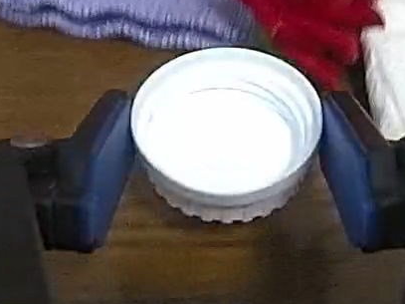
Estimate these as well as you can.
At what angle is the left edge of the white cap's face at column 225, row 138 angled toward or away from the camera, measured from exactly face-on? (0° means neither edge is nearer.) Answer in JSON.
{"direction": "toward", "degrees": 2}
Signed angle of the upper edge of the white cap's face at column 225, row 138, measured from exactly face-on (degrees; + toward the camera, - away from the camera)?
-35
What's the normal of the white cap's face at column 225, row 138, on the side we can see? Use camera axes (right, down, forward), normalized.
x=0.01, y=-0.55, z=-0.83
